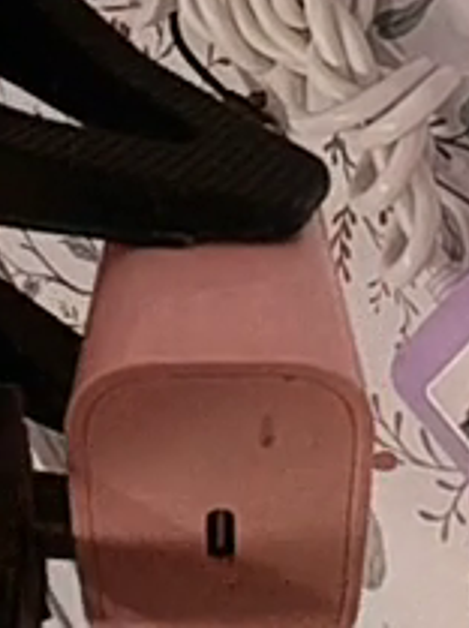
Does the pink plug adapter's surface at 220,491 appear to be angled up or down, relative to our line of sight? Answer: Down.
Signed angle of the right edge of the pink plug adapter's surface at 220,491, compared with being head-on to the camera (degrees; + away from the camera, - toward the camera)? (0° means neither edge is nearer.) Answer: -1
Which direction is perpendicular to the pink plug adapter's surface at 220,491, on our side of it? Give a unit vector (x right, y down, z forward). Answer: [0.00, 0.53, -0.85]
